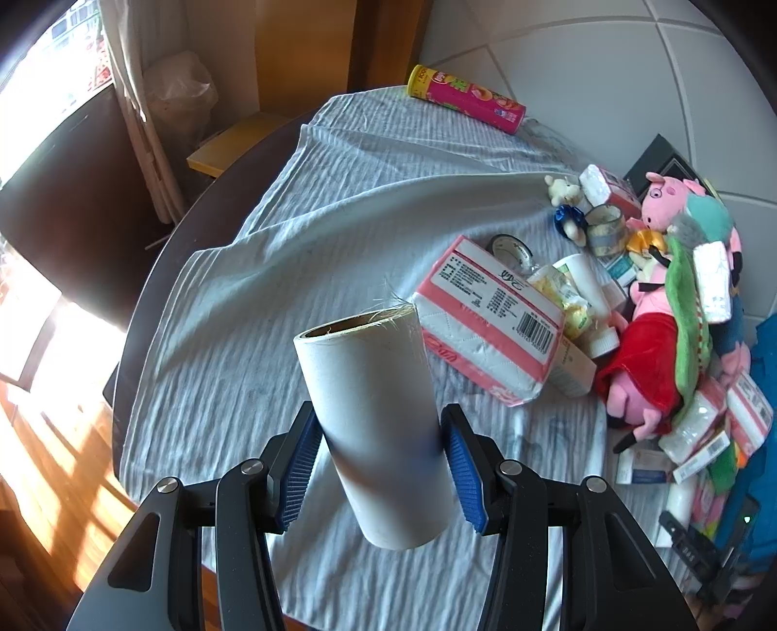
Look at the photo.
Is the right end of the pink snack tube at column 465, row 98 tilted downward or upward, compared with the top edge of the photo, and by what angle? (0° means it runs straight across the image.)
Down by 22 deg

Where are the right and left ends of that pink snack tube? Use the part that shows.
column 520, row 123 and column 409, row 78

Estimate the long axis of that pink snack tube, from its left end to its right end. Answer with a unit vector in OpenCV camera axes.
(0.92, 0.38, 0.02)

